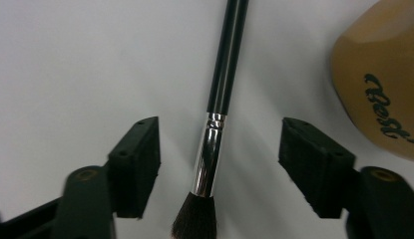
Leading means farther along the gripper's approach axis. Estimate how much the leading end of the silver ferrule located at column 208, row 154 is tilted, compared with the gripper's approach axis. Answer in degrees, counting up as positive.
71

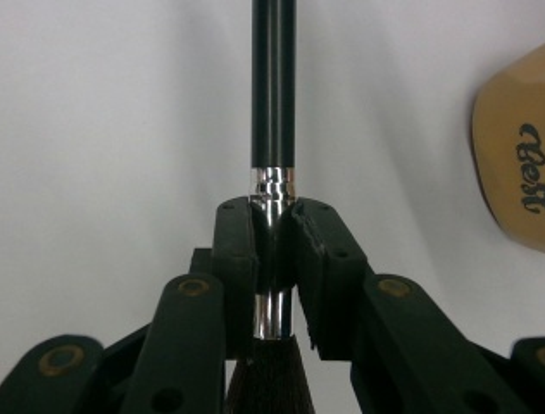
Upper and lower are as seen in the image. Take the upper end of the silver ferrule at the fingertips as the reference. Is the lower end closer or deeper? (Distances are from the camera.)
Deeper.

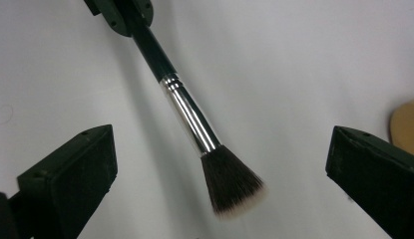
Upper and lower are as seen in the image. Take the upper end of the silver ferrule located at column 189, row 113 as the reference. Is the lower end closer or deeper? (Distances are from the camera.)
Closer.

